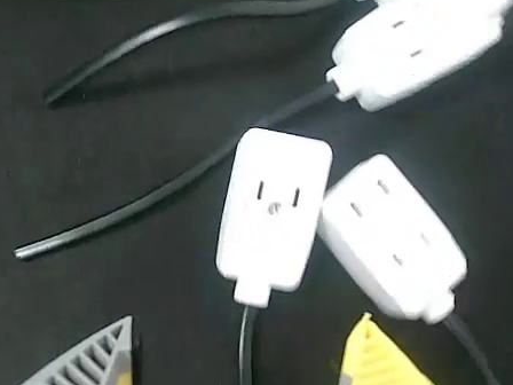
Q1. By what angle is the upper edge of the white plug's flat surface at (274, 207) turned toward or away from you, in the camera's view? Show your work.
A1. Normal (right, down, forward): (0.14, -0.12, -0.98)
Result: 5° away

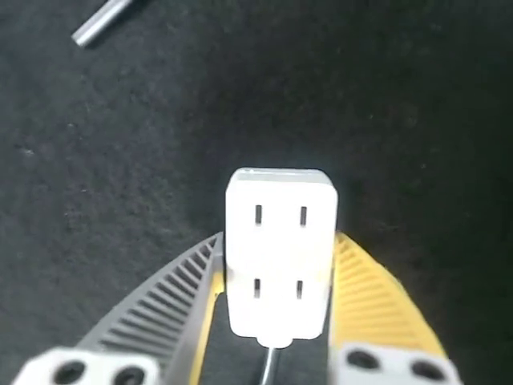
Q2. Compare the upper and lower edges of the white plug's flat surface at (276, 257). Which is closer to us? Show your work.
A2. Normal (right, down, forward): (-0.02, 0.32, -0.95)
Result: upper

